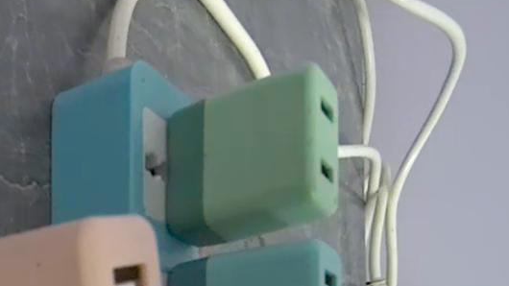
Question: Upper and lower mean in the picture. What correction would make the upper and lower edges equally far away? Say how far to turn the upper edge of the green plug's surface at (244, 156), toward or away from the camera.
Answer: turn it 19 deg toward the camera

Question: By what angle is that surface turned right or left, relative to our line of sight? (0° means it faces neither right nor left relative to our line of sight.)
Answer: 23 deg left

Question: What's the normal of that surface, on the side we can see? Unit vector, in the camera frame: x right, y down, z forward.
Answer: [-0.36, -0.31, -0.88]

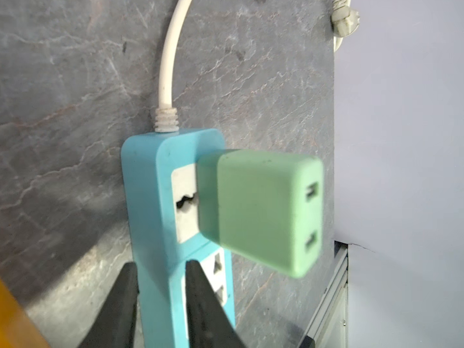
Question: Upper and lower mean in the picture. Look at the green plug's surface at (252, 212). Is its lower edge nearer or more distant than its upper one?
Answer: more distant

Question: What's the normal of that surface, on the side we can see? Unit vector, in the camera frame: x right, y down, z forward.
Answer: [-0.52, 0.26, -0.81]

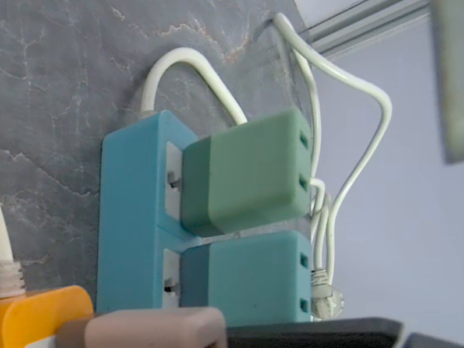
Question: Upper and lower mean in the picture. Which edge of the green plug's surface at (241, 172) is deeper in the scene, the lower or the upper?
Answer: upper

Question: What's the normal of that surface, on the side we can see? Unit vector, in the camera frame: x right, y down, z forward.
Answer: [-0.34, -0.33, -0.88]

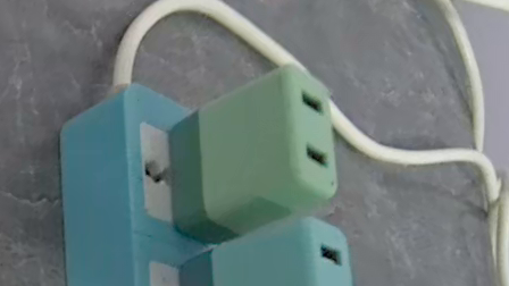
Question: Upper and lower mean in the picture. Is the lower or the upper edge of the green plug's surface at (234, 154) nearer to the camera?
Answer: lower

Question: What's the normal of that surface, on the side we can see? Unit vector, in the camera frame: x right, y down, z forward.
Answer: [-0.54, -0.30, -0.79]

